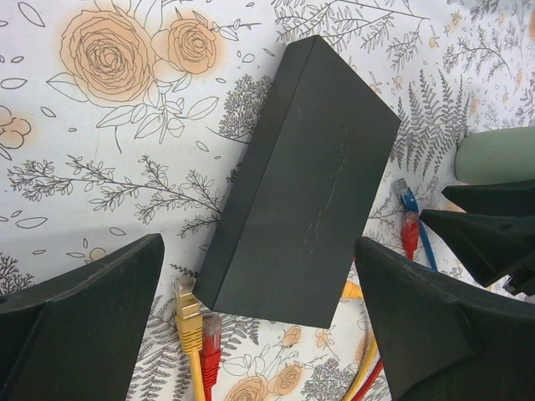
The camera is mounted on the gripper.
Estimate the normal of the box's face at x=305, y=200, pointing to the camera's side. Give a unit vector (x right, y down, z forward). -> x=0.61, y=0.15, z=-0.78
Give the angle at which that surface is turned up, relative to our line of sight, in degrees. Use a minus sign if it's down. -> -12
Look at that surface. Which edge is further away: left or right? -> Right.
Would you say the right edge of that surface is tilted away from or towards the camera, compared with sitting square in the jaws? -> Away.
